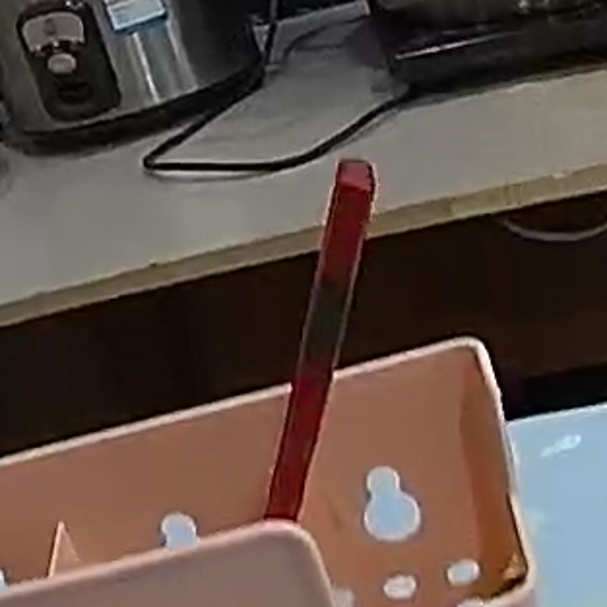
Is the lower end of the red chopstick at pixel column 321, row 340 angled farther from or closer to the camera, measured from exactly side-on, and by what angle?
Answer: farther from the camera by 26 degrees
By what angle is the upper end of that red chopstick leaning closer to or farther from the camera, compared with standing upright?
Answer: closer to the camera by 4 degrees
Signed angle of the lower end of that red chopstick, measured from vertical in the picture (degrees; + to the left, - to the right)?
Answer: 13
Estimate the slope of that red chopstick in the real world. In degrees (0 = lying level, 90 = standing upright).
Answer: 63 degrees
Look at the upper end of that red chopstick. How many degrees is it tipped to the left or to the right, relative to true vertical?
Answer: to the right by 27 degrees
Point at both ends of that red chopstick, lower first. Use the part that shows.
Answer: column 278, row 521 and column 360, row 159
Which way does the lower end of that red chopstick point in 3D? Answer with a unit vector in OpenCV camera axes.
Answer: [-0.20, 0.90, 0.40]
